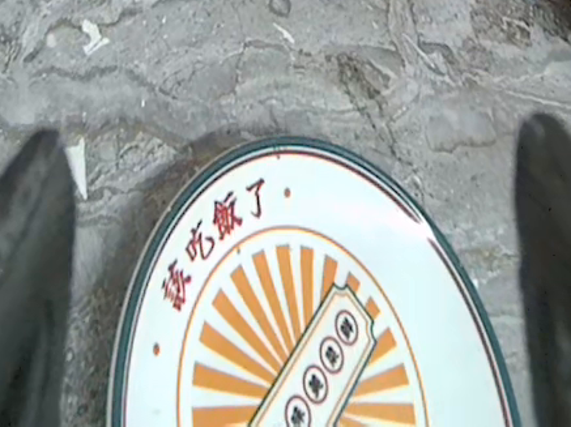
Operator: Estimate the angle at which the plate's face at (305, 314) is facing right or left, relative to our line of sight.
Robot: 37° right.
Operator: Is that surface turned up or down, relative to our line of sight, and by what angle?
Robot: 12° up.
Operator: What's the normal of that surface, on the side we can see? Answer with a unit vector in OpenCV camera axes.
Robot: (0.58, -0.23, -0.78)
